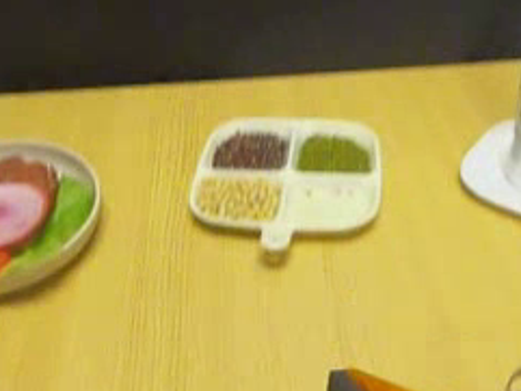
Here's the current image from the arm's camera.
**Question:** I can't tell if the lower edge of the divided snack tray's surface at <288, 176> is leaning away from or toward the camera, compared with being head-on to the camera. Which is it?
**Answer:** toward

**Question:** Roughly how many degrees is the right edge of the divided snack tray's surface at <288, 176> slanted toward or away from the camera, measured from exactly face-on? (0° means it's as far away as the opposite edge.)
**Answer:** 0 degrees

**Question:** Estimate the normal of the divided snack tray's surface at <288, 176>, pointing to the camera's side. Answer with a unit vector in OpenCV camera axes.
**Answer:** (-0.02, -0.72, -0.69)

